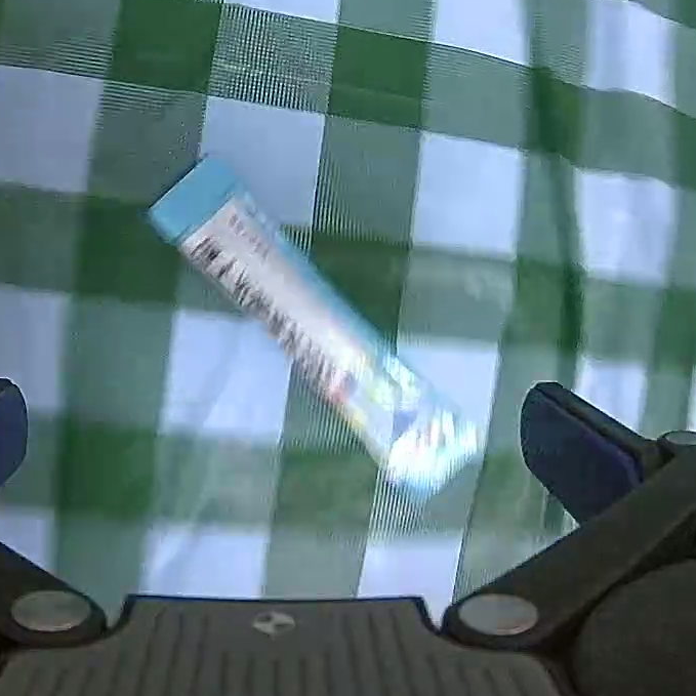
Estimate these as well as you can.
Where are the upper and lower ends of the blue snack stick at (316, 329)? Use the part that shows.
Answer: (180, 179) and (454, 477)
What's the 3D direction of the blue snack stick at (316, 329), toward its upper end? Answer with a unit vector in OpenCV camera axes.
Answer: [-0.65, -0.71, -0.27]
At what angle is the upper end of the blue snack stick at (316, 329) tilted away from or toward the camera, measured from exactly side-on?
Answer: Toward by 14 degrees.
